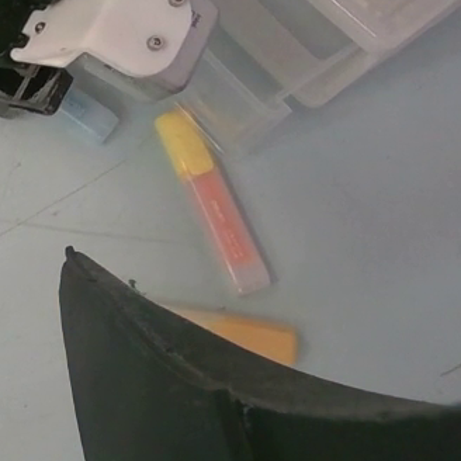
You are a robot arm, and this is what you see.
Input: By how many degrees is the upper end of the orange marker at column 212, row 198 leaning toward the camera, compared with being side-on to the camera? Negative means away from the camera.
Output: -5
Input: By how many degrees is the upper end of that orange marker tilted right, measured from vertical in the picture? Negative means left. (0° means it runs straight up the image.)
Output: -25
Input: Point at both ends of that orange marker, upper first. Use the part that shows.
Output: column 171, row 111 and column 256, row 291
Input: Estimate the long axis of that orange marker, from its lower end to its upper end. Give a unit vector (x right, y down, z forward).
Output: [-0.39, -0.92, 0.02]
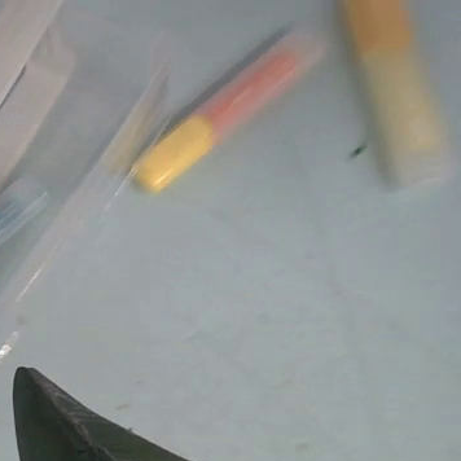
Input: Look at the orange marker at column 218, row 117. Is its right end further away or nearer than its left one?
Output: further away
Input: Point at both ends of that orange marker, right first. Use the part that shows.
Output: column 312, row 35 and column 139, row 185
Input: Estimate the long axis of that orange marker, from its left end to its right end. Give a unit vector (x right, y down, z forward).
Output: [0.67, -0.63, 0.39]
